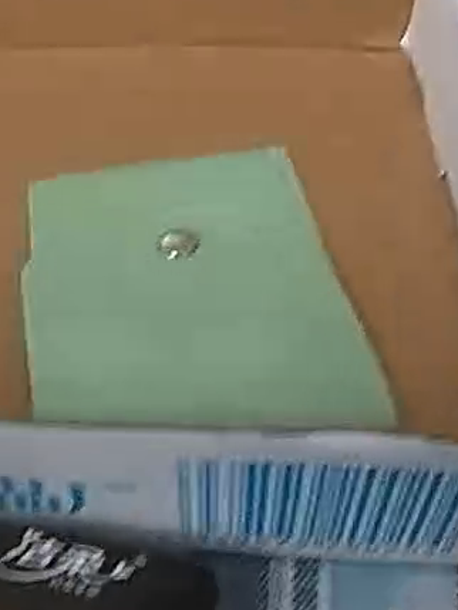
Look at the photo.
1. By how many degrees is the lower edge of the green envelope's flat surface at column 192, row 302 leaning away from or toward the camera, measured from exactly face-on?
Toward by 47 deg.
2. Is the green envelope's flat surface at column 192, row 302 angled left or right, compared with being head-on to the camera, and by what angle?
Left by 2 deg.
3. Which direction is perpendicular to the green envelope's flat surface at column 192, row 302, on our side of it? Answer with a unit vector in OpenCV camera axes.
[0.00, -0.73, -0.68]
